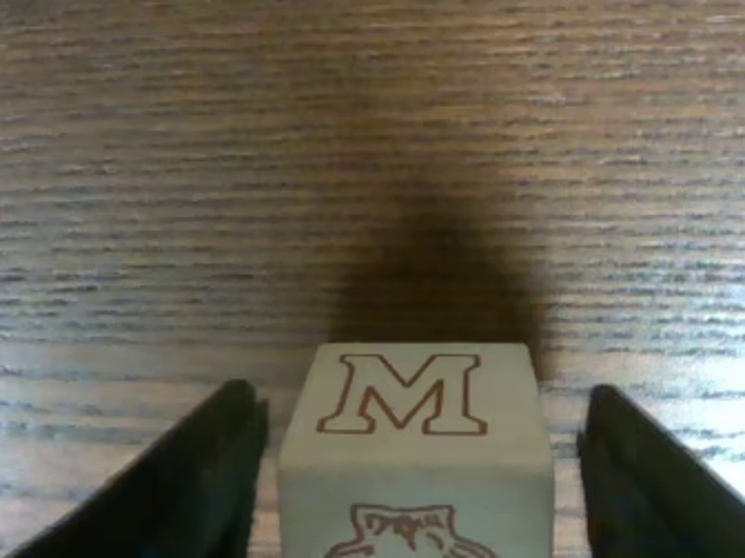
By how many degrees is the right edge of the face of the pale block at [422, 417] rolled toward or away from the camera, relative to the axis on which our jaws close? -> Toward by 2 degrees.
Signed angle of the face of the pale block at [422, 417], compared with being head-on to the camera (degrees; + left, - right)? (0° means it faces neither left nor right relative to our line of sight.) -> 2
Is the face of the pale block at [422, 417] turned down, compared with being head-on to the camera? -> No.
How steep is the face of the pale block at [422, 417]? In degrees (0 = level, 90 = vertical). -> 84 degrees.
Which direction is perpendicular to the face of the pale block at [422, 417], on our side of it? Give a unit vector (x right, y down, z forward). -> [-0.05, -0.90, -0.44]
